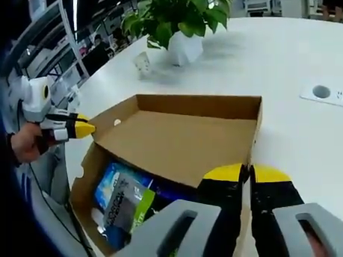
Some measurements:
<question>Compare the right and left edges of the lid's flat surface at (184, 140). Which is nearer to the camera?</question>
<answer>The right edge.</answer>
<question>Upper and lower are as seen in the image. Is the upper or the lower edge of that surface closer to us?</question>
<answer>The lower edge.</answer>
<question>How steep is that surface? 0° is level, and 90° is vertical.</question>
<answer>18°.</answer>
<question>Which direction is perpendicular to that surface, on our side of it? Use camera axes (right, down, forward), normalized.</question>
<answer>(-0.29, -0.82, -0.49)</answer>
